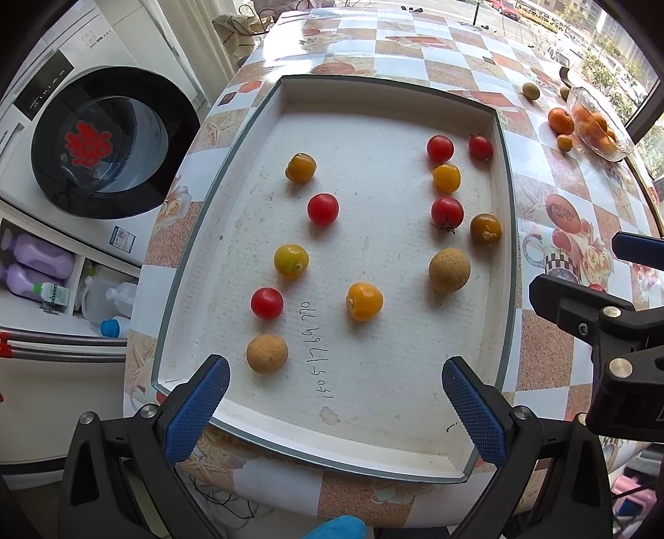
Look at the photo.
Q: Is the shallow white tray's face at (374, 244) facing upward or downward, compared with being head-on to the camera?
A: Up.
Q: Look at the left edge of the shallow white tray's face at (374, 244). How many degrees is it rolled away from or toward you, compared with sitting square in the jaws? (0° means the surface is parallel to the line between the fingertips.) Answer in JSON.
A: {"direction": "away", "degrees": 6}
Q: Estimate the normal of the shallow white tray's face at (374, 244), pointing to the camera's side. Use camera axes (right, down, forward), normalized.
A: [-0.10, -0.28, -0.95]
